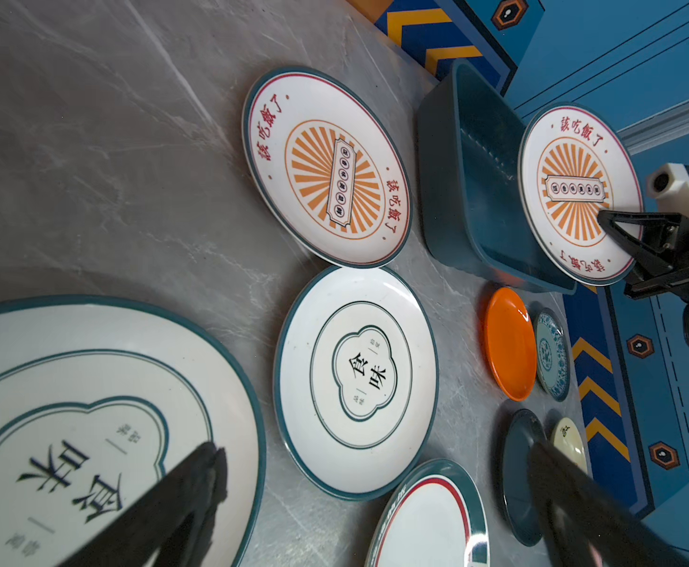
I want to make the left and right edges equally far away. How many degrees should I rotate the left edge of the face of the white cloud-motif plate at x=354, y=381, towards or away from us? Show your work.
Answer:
Normal (right, down, forward): [0.60, -0.19, -0.77]
Result: turn it away from us by 39 deg
